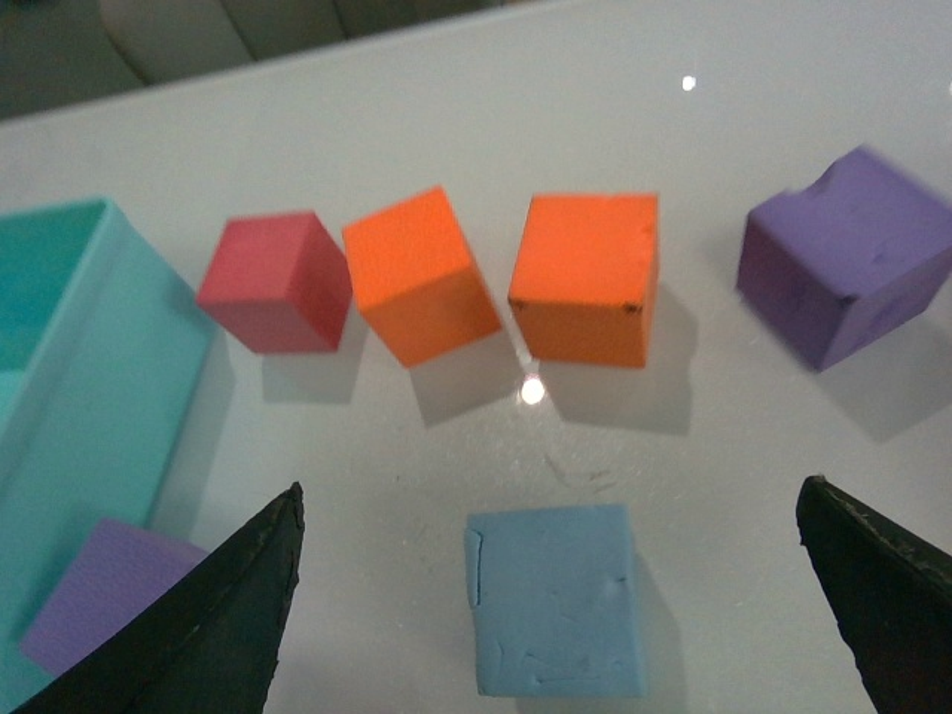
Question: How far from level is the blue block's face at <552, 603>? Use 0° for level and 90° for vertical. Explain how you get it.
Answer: Normal (right, down, forward): (-0.27, -0.47, -0.84)
Up: (-0.29, -0.46, -0.84)
Result: 1°

